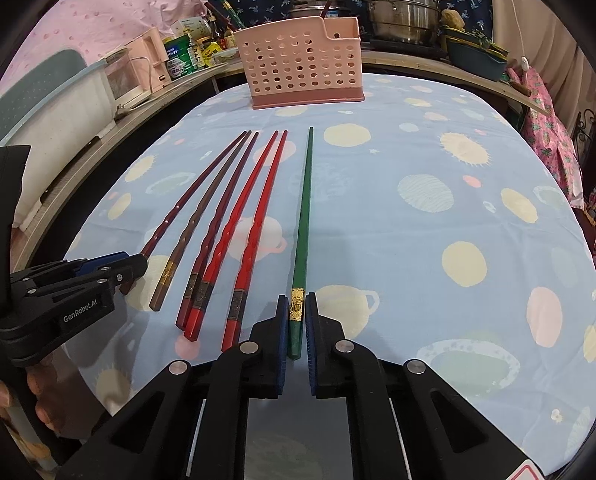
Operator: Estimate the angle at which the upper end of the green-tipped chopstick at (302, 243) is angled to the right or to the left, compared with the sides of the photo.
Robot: Right by 5 degrees
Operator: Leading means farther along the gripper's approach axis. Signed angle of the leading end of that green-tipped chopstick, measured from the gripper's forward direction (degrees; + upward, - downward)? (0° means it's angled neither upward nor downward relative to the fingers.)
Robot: 39
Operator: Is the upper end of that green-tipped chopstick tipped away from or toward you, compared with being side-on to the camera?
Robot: Away
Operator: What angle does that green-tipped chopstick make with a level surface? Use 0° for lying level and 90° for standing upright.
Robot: 1 degree
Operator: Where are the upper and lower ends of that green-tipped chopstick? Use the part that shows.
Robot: (311, 126) and (292, 360)
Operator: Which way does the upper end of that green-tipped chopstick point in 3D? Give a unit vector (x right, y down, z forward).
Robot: (0.08, -0.79, 0.60)
